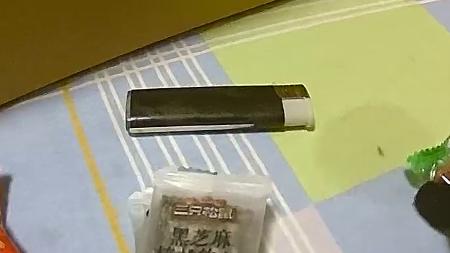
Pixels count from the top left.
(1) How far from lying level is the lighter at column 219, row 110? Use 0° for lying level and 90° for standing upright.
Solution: 1°
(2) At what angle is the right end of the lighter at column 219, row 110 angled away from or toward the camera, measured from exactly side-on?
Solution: Away from the camera by 5°
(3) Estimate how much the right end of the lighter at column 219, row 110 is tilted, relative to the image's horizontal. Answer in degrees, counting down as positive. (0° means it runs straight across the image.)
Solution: -1
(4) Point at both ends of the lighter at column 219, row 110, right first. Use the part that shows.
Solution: column 314, row 109 and column 125, row 112
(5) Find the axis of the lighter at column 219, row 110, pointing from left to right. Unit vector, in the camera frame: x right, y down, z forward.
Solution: (1.00, -0.02, 0.09)
